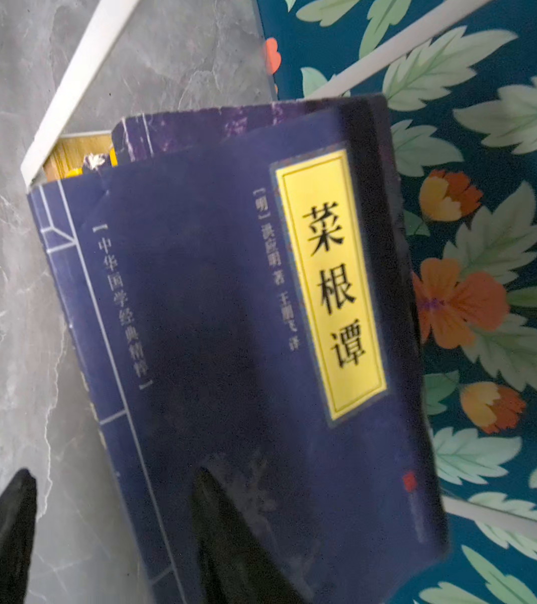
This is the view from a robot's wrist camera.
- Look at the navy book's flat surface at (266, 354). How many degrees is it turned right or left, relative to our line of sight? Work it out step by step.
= Normal (right, down, forward): x=0.70, y=0.02, z=-0.72
Result: right by 44°
